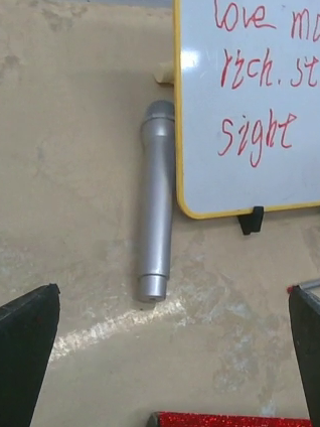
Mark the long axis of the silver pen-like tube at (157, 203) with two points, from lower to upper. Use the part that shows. (153, 302) and (160, 100)
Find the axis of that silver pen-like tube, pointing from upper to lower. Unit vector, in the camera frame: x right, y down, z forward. x=-0.03, y=0.90, z=-0.43
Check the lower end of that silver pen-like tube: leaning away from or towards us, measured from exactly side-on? Towards.
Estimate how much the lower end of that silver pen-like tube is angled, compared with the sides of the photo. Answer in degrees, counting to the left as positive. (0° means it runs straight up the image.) 2
